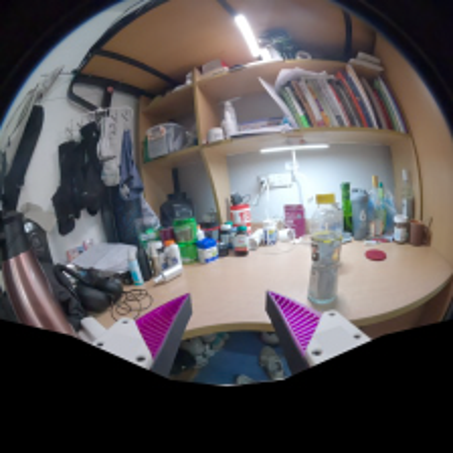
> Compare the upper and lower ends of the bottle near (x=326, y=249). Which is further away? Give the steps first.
Ends: upper (x=325, y=194); lower (x=321, y=302)
Axis, lower to upper (right, down, forward): x=-0.09, y=-0.99, z=-0.13
Result: Lower
